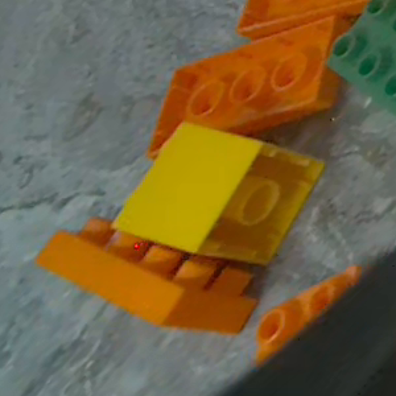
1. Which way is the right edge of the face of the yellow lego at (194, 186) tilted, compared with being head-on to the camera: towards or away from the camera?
towards the camera
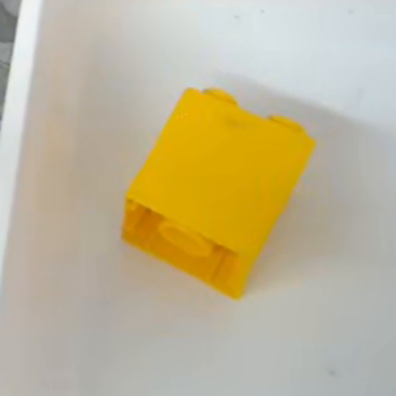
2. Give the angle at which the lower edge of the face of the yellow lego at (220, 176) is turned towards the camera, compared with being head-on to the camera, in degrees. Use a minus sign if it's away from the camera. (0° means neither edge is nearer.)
25
